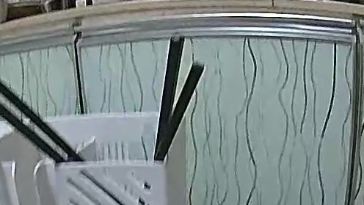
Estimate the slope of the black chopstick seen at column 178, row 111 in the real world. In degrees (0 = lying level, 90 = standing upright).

54 degrees

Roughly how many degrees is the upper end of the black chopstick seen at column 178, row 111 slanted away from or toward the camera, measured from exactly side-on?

toward the camera by 37 degrees

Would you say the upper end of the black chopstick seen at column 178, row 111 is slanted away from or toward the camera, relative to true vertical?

toward the camera

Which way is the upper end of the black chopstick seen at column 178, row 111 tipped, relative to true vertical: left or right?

right

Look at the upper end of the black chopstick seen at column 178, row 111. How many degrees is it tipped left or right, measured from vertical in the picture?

right by 24 degrees

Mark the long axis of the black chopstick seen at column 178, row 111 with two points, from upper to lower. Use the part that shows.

column 200, row 63 and column 157, row 161

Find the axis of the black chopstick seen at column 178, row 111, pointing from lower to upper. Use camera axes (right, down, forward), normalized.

[0.32, -0.75, -0.58]

